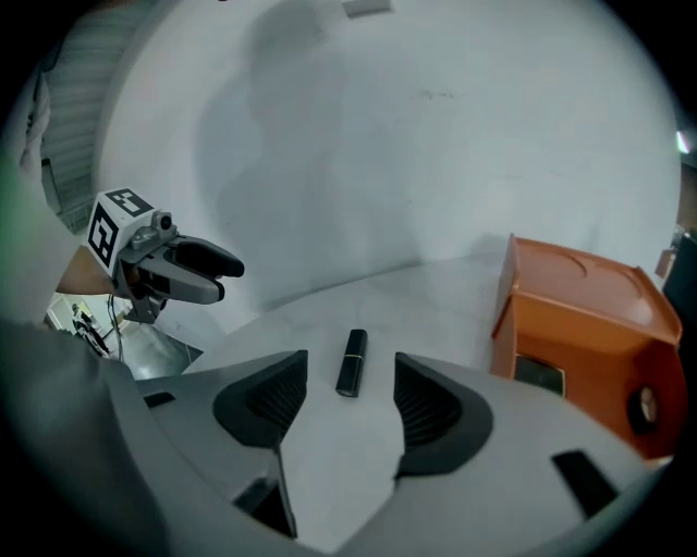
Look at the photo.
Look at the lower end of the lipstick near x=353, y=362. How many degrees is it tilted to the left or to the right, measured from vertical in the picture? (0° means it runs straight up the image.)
12° left
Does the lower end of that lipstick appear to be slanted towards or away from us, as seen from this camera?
Towards
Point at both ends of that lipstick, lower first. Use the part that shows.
x=345, y=396 and x=360, y=329
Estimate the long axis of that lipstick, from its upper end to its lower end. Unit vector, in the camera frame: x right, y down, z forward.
[-0.21, 0.58, -0.79]
